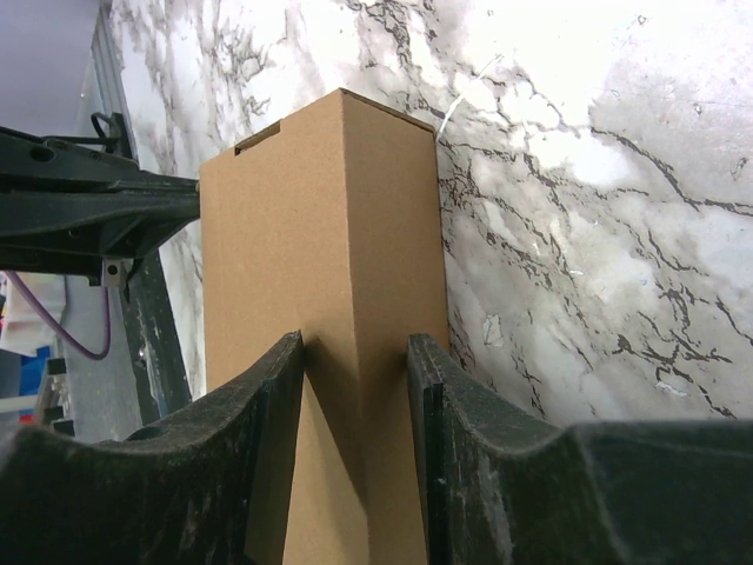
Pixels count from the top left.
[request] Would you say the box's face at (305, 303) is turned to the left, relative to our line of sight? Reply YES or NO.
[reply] YES
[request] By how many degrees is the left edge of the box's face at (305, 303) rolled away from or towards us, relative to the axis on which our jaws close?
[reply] 45° away
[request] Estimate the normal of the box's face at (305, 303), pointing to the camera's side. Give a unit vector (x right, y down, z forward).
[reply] [-0.69, -0.01, -0.72]
